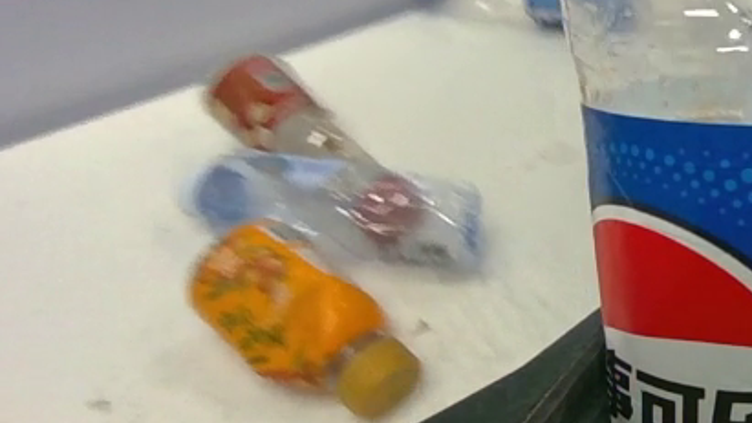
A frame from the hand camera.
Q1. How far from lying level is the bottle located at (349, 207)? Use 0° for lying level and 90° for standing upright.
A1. 4°

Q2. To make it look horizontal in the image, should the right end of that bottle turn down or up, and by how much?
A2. Turn it 12° up

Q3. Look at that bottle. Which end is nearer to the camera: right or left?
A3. The right end

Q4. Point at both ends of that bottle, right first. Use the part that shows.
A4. (485, 237) and (191, 172)

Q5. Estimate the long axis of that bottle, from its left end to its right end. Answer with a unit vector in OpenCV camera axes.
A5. [0.90, 0.21, -0.38]

